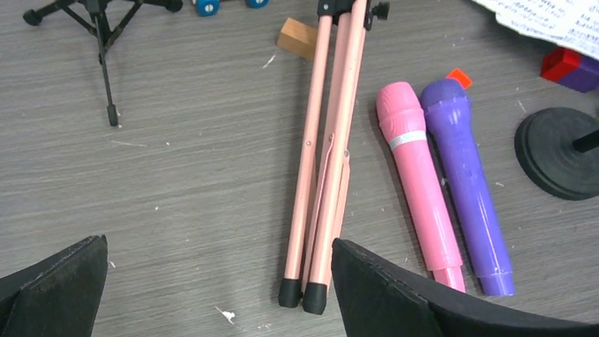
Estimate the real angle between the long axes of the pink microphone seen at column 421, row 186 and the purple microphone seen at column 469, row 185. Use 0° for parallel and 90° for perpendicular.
2°.
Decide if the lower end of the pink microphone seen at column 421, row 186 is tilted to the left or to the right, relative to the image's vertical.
Right.
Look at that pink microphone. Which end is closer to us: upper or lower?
Lower.
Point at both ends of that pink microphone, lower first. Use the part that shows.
column 452, row 293 and column 390, row 84
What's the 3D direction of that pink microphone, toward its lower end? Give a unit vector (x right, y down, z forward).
[0.22, 0.94, -0.26]
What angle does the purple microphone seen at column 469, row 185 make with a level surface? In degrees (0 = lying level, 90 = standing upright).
4°.
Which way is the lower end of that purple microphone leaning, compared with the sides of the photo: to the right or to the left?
Right.
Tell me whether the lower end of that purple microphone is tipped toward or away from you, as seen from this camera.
Toward.
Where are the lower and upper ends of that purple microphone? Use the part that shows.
column 501, row 296 and column 438, row 80
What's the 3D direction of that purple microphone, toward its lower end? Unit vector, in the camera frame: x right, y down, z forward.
[0.19, 0.95, -0.26]
